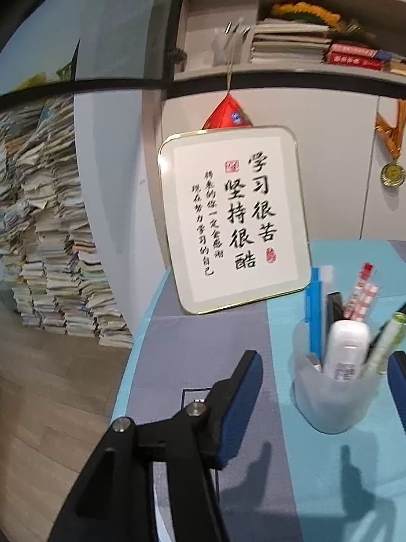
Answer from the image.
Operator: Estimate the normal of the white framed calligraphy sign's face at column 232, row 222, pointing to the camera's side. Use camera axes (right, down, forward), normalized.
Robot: x=0.00, y=0.10, z=-0.99
